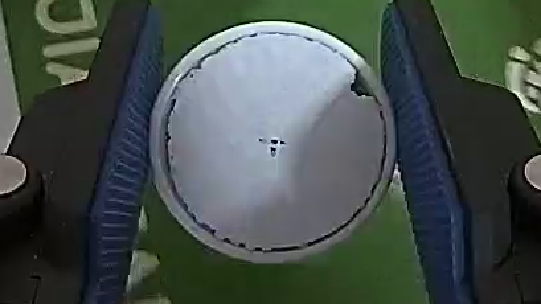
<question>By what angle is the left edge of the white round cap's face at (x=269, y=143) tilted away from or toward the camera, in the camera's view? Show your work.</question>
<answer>Normal (right, down, forward): (0.08, -0.19, -0.98)
Result: 5 deg toward.</answer>
